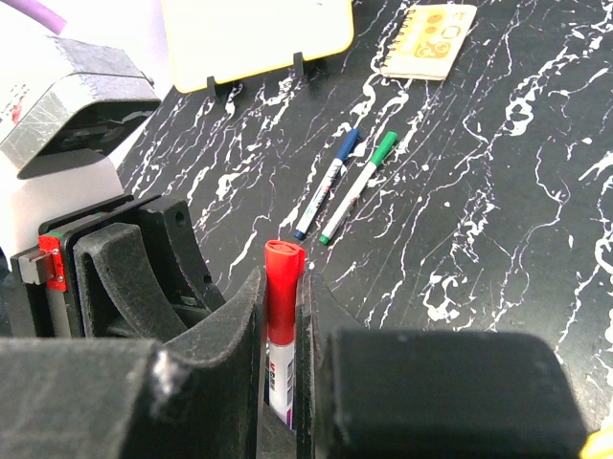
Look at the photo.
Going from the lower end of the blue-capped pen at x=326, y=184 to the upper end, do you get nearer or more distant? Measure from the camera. more distant
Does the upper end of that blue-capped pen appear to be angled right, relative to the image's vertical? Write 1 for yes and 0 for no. 1
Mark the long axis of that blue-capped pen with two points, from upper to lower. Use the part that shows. x=357, y=129 and x=296, y=237
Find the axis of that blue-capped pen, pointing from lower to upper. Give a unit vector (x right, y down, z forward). x=0.48, y=-0.86, z=0.18
